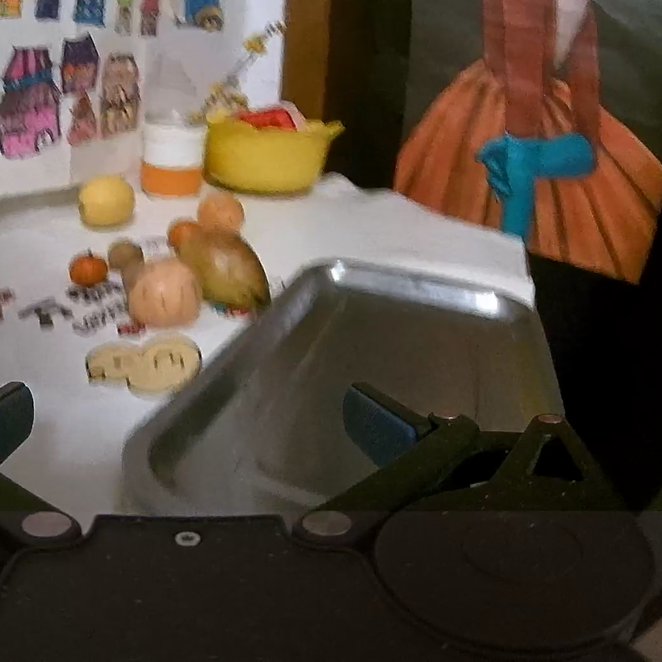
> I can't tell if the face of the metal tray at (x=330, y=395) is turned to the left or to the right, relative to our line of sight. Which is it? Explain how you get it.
Normal (right, down, forward): [0.15, -0.87, -0.48]
Result: to the right
